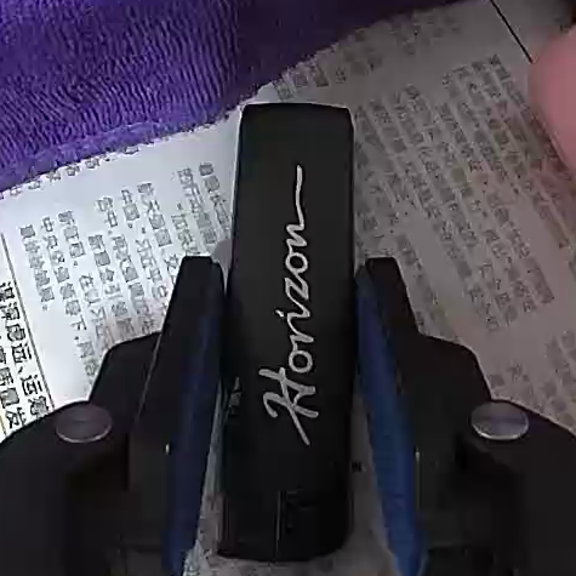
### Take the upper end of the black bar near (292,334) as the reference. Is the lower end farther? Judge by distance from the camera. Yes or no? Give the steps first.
Ends: lower (285,563); upper (298,103)
Axis, upper to lower (right, down, forward): [-0.03, 0.96, -0.27]
Result: no

